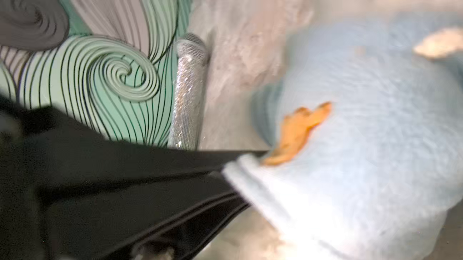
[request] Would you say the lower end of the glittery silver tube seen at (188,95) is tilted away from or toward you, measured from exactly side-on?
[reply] toward
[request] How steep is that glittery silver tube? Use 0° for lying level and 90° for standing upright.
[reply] 3°
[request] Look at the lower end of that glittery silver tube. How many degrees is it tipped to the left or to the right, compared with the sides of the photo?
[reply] 5° left
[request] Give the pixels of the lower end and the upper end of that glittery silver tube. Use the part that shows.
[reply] (183,149) and (194,34)
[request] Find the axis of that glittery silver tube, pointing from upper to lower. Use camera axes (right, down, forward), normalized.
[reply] [-0.15, 0.96, -0.22]
